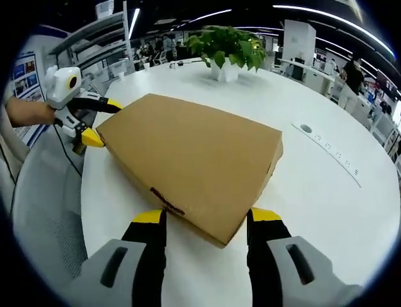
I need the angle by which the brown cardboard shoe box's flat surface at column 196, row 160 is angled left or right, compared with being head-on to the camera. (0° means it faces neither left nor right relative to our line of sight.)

left by 7°

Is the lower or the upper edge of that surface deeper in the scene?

upper

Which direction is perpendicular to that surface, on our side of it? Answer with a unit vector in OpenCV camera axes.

x=-0.07, y=-0.69, z=-0.72

